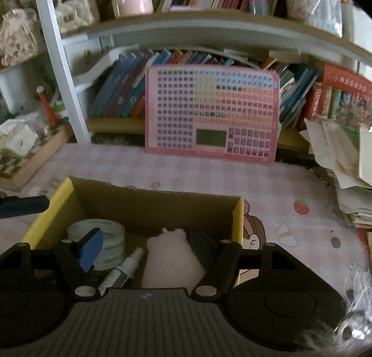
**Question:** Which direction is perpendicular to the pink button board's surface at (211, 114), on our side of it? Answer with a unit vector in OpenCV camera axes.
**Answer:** [-0.15, 0.29, -0.95]

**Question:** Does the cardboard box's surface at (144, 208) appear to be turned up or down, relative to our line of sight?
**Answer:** down

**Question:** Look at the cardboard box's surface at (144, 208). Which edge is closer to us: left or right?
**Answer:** the right edge

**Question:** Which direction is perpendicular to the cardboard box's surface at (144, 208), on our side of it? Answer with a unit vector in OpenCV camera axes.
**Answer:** [-0.16, 0.65, -0.74]

